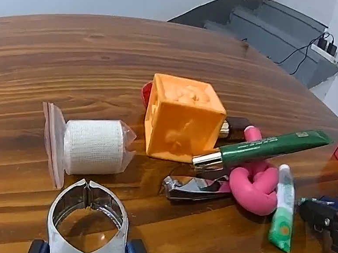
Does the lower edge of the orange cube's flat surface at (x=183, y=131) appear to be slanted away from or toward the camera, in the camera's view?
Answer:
away
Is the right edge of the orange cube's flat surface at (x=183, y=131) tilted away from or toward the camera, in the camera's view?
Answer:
away
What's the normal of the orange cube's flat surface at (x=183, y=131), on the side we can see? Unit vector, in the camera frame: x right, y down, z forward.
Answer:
(0.11, 0.51, -0.85)
